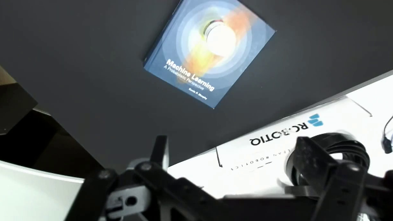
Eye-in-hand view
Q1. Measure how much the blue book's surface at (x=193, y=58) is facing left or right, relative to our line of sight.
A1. right by 5°

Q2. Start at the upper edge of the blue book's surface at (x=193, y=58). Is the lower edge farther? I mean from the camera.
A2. yes

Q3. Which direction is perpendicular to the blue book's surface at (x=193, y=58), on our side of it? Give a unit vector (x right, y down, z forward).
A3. (0.09, 0.50, -0.86)

